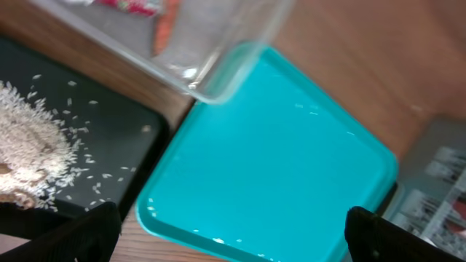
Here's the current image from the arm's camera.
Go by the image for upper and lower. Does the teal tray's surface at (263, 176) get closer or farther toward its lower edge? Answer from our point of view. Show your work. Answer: Normal (right, down, forward): [0.33, 0.23, -0.92]
Result: farther
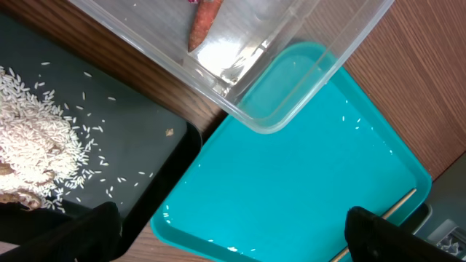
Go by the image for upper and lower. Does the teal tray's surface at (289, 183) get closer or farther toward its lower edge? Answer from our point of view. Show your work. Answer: Normal (right, down, forward): [0.27, 0.38, -0.88]
Result: farther
